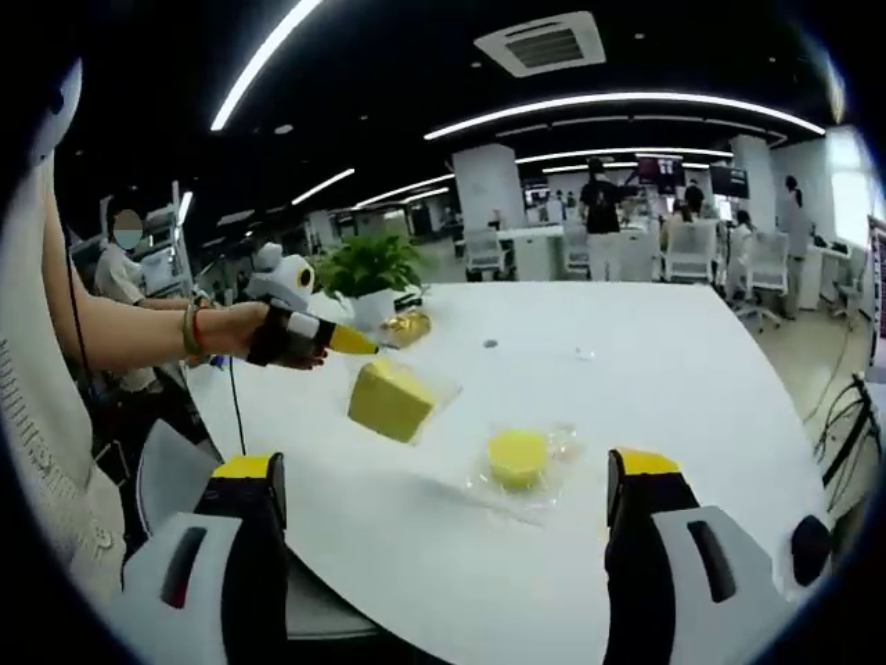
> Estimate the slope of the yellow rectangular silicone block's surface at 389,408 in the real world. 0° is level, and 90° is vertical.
82 degrees
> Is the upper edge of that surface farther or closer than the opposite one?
closer
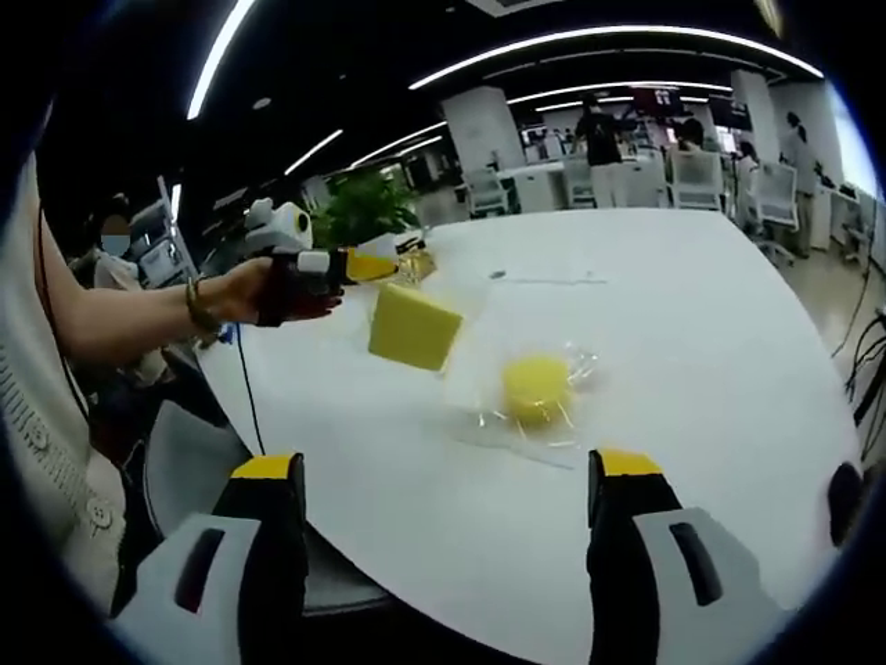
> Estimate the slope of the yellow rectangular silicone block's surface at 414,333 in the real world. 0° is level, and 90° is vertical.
71 degrees
